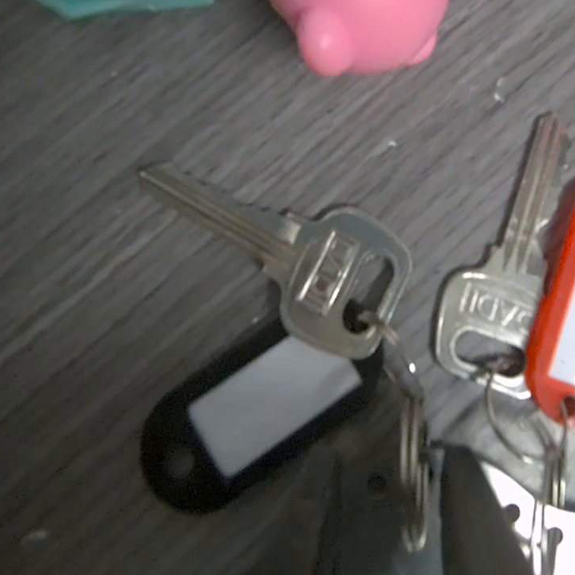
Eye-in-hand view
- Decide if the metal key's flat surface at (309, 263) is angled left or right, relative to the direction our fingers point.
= Right.
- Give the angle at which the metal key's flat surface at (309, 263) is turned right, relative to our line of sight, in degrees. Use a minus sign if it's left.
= -1
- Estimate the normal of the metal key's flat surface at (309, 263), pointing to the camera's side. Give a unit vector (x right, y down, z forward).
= [-0.05, 0.01, -1.00]
